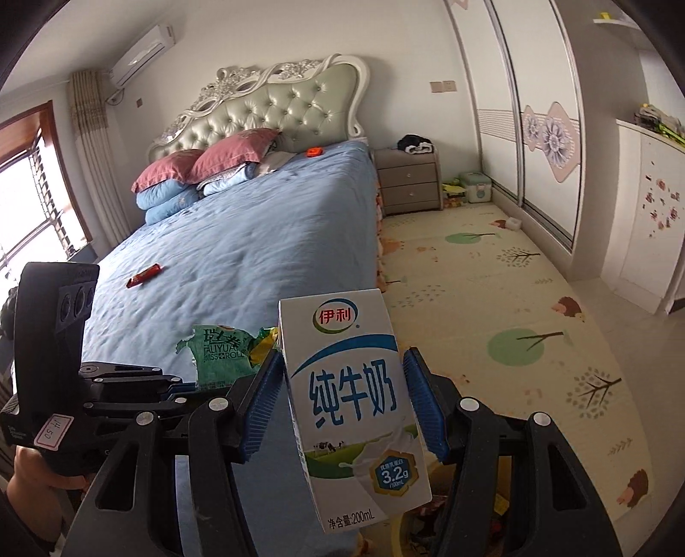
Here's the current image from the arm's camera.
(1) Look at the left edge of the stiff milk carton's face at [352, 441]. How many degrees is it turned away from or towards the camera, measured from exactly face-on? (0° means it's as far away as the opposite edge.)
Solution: Towards by 9 degrees
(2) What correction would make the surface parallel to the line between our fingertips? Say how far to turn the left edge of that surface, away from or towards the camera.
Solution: Turn it away from the camera by 6 degrees
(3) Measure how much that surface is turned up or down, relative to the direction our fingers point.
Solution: Up by 39 degrees
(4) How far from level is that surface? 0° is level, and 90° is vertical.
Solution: 36 degrees
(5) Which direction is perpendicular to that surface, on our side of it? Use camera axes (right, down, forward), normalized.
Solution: x=0.12, y=-0.44, z=-0.89
